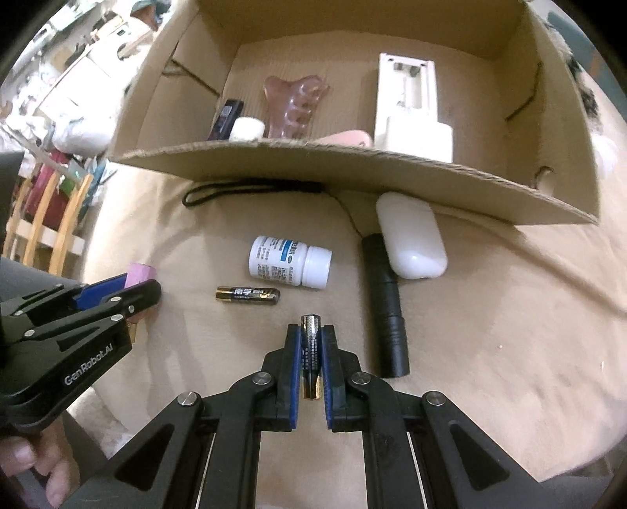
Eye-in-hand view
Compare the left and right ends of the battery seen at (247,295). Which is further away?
the left end

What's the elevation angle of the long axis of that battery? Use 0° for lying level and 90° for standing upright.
2 degrees

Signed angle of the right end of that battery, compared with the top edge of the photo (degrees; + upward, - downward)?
-4

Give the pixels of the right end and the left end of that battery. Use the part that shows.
(279,297) and (216,292)

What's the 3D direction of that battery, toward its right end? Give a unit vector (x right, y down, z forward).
x=0.99, y=0.02, z=-0.14

